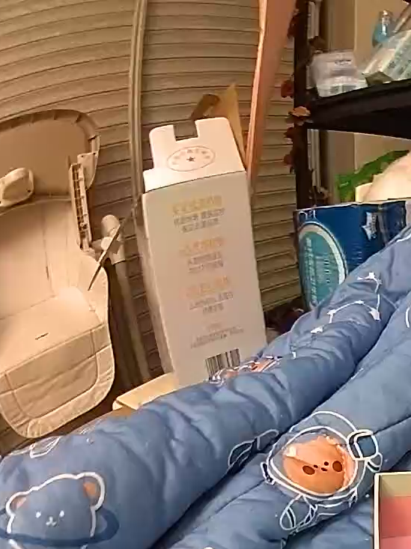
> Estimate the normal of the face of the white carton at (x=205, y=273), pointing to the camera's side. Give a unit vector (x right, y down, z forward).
(0.20, 0.07, -0.98)
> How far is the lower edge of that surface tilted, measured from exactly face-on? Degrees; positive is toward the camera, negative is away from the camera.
-4
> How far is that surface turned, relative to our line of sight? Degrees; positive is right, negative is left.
11
